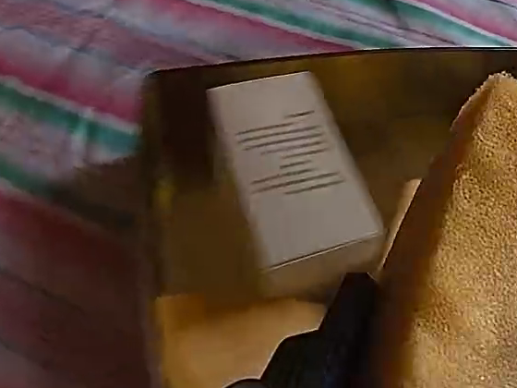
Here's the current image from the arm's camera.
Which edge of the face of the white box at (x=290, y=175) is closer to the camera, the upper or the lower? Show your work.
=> Normal (right, down, forward): (0.03, -0.56, -0.83)
Result: Lower
